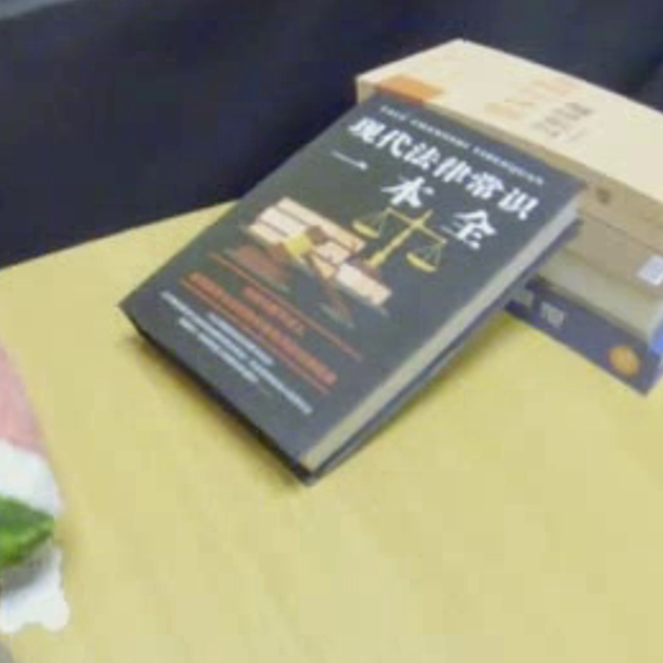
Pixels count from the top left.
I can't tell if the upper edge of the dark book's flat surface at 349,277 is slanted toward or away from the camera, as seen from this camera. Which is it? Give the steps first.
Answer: Normal (right, down, forward): (-0.15, -0.54, -0.83)
Result: Away from the camera.
